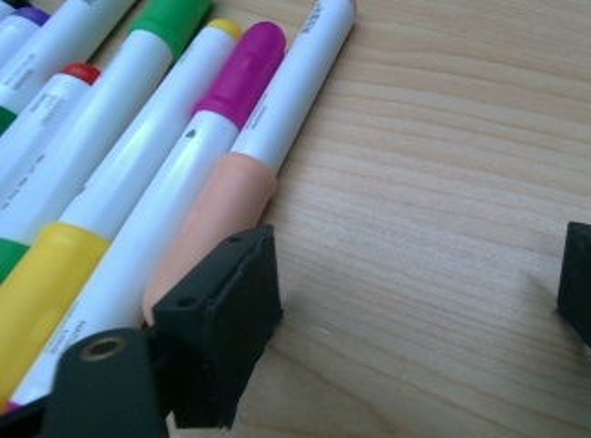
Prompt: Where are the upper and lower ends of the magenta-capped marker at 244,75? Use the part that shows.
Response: 275,24 and 215,124

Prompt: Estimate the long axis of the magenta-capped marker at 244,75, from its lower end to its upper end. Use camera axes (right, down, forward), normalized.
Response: x=0.33, y=-0.85, z=0.40

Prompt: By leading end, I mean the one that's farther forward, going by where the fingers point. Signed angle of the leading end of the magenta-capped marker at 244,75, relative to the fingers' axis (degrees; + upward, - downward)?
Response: 43

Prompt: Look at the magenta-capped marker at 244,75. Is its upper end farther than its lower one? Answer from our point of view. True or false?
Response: true

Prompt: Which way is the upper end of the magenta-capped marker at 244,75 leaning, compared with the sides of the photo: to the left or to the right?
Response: to the right

